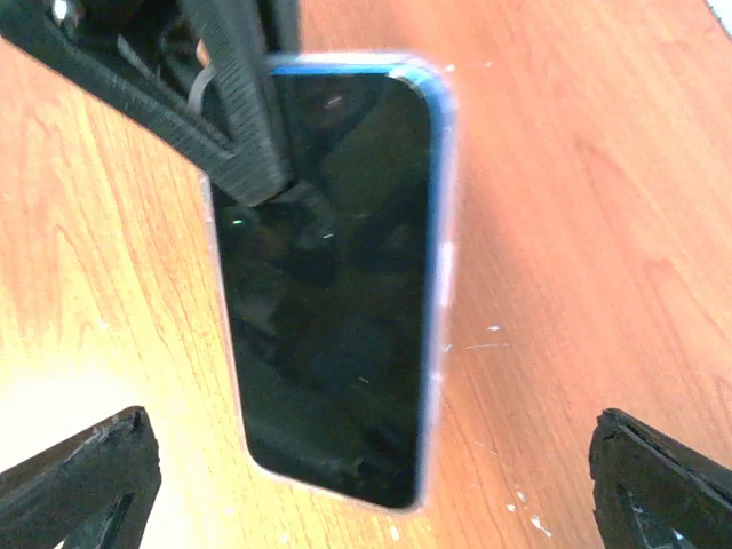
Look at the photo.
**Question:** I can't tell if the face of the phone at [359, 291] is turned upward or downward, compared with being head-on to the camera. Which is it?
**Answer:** down

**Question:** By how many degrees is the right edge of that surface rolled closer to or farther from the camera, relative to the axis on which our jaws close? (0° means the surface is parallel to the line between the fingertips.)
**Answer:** closer by 19 degrees

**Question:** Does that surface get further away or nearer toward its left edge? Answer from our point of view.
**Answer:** further away

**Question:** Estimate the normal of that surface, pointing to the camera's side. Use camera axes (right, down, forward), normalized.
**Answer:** x=-0.34, y=0.37, z=-0.86

